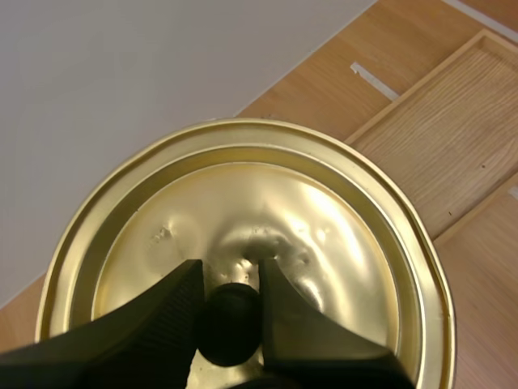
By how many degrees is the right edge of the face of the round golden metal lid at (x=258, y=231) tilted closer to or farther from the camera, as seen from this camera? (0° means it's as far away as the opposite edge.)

Closer by 5°

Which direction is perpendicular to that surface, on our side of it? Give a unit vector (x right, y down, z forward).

(-0.09, -0.15, -0.98)

